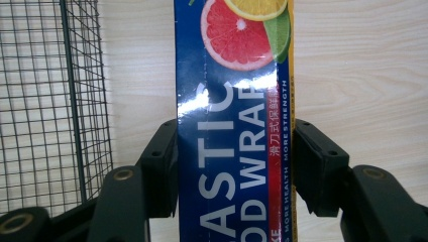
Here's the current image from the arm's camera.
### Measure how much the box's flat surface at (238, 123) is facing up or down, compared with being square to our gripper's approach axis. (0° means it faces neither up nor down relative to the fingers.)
Up by 18°

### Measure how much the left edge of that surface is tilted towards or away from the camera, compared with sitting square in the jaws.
Away by 1°

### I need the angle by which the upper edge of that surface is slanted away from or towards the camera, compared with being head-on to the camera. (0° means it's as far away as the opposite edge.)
0°

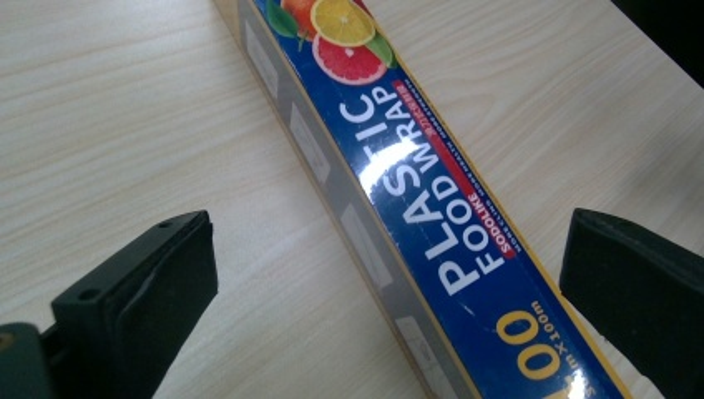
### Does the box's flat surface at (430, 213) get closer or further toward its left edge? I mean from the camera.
Closer

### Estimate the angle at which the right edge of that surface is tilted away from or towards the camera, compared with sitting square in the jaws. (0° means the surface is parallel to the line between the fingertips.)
Away by 9°

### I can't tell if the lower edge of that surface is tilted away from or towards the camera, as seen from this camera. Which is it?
Towards

